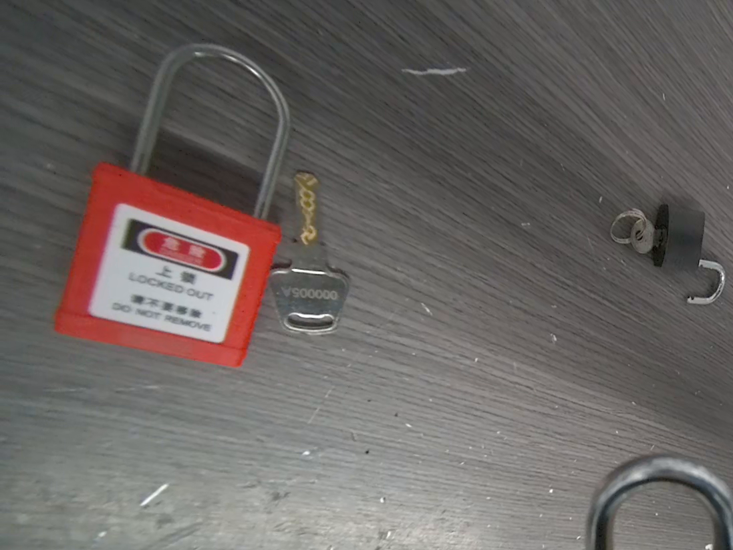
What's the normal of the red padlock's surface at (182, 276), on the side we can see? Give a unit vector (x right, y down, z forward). [0.12, 0.10, -0.99]
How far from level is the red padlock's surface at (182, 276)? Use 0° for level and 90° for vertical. 1°
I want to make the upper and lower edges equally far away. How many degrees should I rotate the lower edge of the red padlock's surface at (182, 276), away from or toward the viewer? turn it toward the viewer by 7°
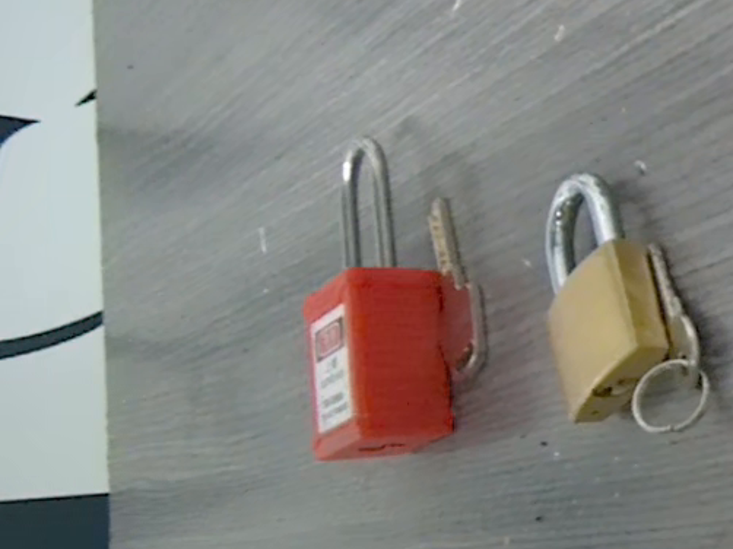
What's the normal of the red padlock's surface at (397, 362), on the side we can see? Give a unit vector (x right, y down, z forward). [0.15, -0.23, -0.96]
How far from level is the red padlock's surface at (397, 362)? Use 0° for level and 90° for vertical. 83°
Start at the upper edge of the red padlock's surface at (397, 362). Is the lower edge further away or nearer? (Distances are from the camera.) nearer
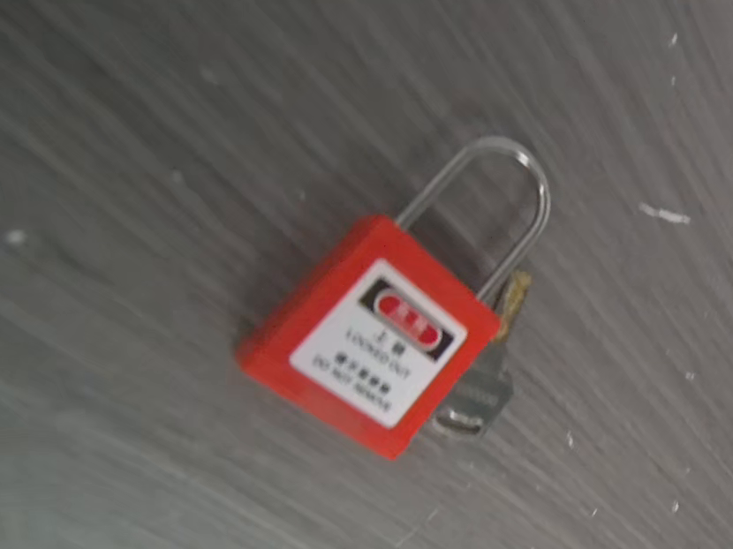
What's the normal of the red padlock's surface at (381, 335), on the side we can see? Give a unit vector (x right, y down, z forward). [0.22, 0.06, -0.97]
